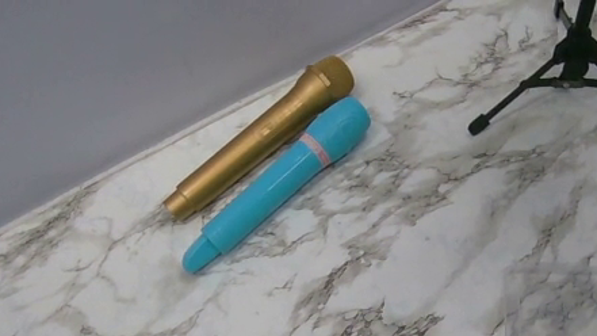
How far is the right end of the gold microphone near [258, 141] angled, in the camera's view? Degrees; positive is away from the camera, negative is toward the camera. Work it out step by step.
Ends: right [346, 65]; left [172, 216]
Axis, left to right (right, down, forward): (0.75, -0.65, 0.12)
Result: 6
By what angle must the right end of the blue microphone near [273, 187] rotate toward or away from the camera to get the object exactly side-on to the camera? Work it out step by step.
Ends: right [362, 106]; left [185, 269]
Axis, left to right (right, down, forward): (0.73, -0.66, 0.16)
Result: Turn it toward the camera by 6°.
